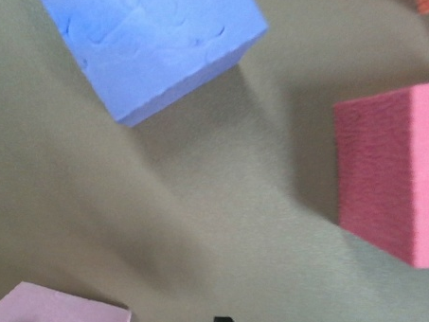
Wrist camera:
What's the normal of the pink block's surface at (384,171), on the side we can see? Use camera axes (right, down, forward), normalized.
[-0.99, 0.11, -0.12]
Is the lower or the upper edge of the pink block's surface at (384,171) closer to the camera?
The upper edge
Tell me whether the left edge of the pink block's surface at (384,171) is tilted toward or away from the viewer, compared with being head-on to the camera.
Away from the viewer
